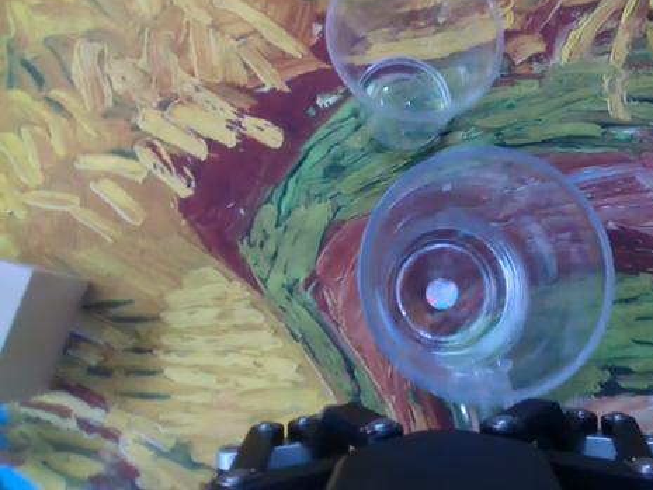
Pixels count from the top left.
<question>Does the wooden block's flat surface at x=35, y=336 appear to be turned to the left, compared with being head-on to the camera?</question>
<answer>no</answer>
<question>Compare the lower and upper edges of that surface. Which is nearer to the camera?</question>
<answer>upper</answer>
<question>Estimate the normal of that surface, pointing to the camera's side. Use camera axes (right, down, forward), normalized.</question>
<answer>x=0.95, y=0.29, z=-0.07</answer>
